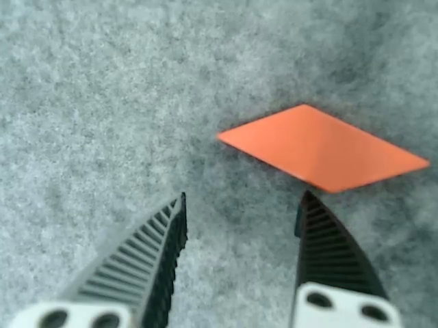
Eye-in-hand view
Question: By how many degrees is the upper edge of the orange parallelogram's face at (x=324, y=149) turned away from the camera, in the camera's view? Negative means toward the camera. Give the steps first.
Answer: Normal (right, down, forward): (-0.13, 0.08, -0.99)
Result: -2

